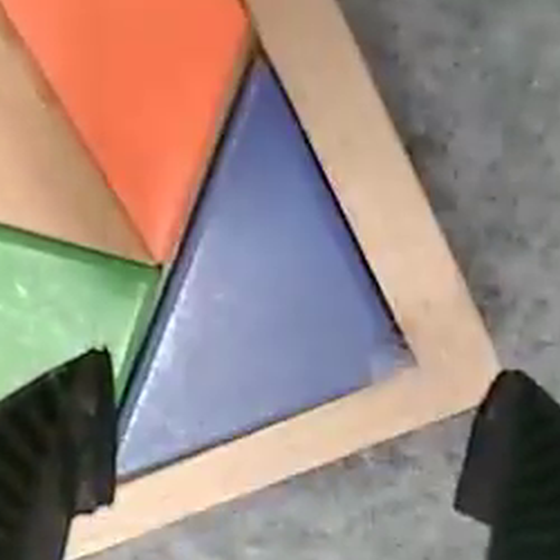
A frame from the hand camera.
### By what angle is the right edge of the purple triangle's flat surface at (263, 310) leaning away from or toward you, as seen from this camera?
3° toward me.

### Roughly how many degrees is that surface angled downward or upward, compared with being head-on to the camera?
31° downward.

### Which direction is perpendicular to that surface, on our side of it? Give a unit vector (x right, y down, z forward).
x=-0.02, y=0.49, z=-0.87

